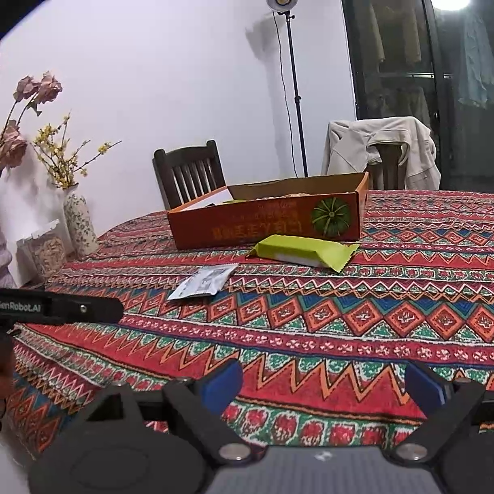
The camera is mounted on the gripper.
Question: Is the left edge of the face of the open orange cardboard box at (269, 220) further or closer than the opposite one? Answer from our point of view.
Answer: further

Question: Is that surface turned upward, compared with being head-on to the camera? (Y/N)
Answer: N

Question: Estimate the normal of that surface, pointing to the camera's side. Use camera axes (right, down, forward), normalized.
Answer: [-0.40, 0.40, -0.82]

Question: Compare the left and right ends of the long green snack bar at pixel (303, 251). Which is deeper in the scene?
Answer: left

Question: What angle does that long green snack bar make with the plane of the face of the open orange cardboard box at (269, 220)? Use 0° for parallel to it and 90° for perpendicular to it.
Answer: 20 degrees

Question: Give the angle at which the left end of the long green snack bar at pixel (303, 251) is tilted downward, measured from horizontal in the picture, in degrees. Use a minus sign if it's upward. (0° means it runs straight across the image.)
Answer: -9

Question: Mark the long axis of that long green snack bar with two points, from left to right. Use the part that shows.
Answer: (250, 243) and (356, 261)

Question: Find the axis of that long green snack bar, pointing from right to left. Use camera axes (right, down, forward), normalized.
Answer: [-0.70, -0.11, 0.70]

